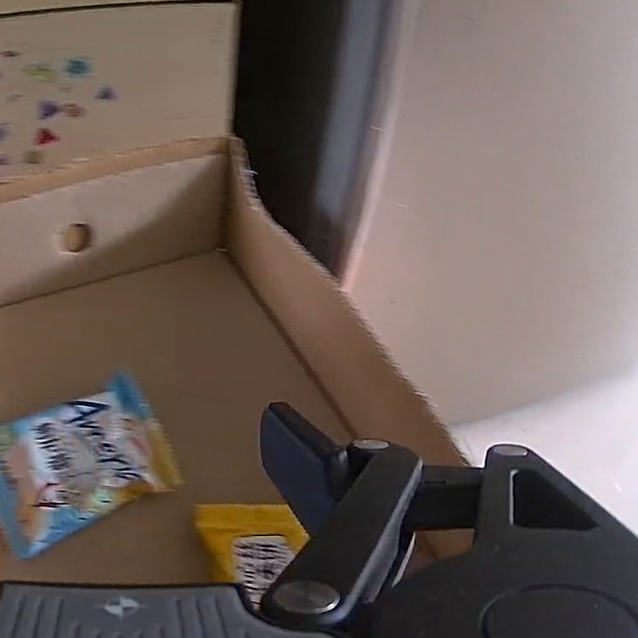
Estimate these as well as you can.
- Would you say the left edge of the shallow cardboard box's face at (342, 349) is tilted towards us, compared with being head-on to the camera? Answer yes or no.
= No.
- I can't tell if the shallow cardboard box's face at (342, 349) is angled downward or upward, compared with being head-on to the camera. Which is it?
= Downward.
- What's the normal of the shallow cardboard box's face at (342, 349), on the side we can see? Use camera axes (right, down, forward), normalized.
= x=-0.83, y=0.23, z=-0.51
